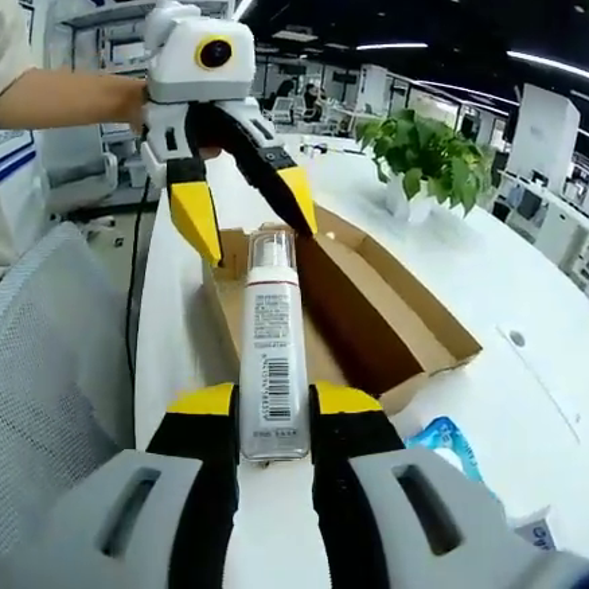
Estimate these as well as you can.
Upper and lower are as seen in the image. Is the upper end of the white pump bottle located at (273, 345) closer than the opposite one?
nope
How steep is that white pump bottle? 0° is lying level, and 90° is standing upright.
11 degrees
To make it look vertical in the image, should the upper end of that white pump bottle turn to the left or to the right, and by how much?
turn it 1 degree right
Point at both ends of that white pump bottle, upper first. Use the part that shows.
(270, 226) and (276, 462)
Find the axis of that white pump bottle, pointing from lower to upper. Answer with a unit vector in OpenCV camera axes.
[-0.07, -0.79, 0.61]
